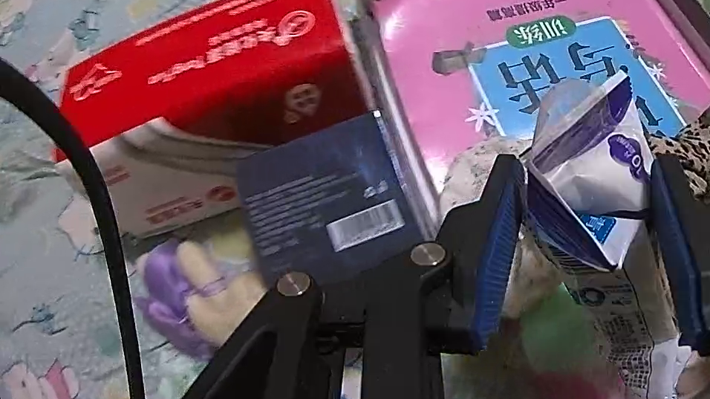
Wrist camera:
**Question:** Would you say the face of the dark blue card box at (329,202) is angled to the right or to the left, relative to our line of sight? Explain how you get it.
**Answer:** Normal (right, down, forward): x=-0.22, y=-0.20, z=-0.95
Result: Left

